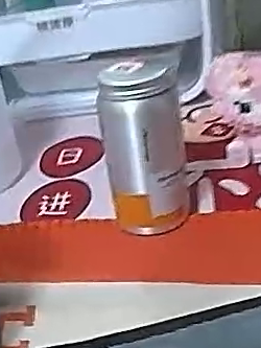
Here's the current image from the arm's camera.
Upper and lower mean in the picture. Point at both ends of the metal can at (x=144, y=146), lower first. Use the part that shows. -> (x=156, y=234) and (x=134, y=59)
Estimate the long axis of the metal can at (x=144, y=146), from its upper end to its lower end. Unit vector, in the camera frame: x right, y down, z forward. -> (0.14, 0.90, 0.42)
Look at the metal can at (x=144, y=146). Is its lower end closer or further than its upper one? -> Further
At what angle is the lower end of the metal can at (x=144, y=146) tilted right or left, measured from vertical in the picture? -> 7° right
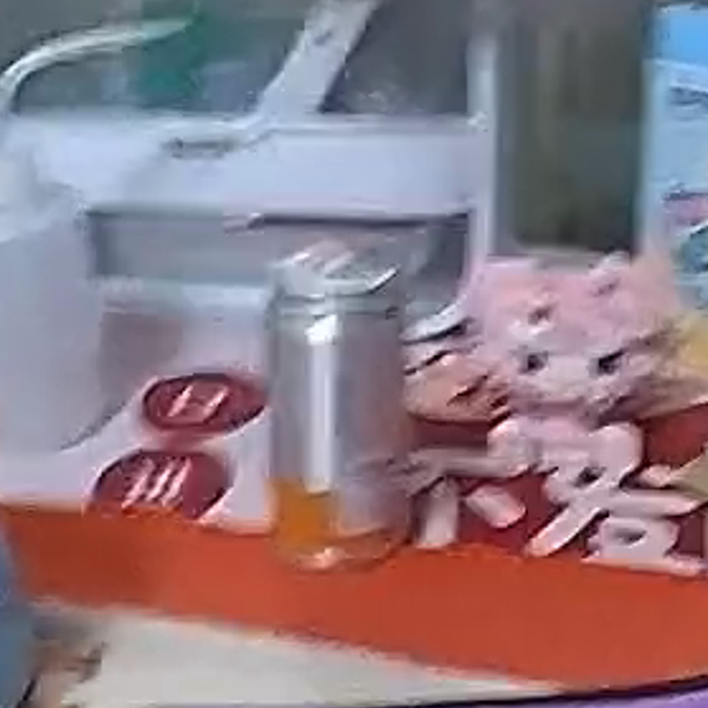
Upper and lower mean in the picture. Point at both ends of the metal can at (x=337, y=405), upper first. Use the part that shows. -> (x=339, y=245) and (x=335, y=566)
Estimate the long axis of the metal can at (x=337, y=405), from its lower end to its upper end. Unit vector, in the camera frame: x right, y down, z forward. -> (0.02, -0.94, -0.35)
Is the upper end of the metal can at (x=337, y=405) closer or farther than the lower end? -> Closer
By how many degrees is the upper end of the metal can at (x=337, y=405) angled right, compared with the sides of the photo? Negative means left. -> 1
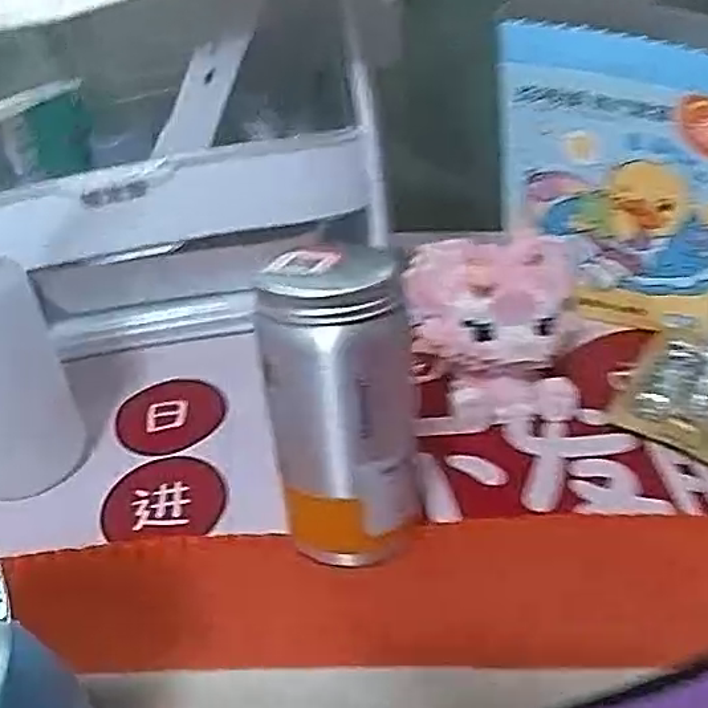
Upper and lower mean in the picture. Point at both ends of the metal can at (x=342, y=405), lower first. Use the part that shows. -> (x=355, y=566) and (x=324, y=247)
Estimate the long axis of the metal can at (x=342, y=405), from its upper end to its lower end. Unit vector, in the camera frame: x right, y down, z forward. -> (0.06, 0.91, 0.40)
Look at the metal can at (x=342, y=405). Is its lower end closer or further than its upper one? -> Further
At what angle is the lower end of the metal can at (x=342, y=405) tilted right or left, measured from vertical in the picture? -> 6° right
